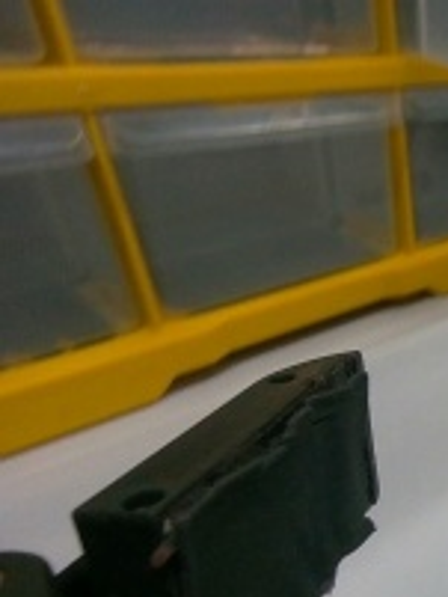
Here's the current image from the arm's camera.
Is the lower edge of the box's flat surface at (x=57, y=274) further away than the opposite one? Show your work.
Normal (right, down, forward): x=0.40, y=0.28, z=-0.87
Result: yes
